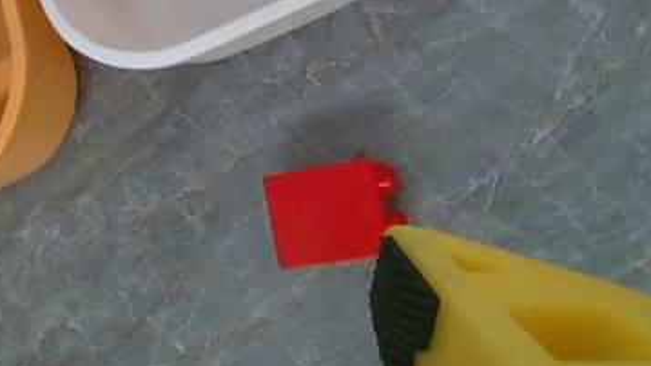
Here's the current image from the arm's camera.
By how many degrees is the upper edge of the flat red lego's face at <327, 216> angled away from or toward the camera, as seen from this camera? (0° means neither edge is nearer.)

toward by 4°

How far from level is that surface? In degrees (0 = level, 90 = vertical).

1°

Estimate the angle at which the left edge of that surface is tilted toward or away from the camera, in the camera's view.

away by 10°

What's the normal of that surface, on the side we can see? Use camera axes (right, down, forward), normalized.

x=-0.17, y=0.03, z=-0.99

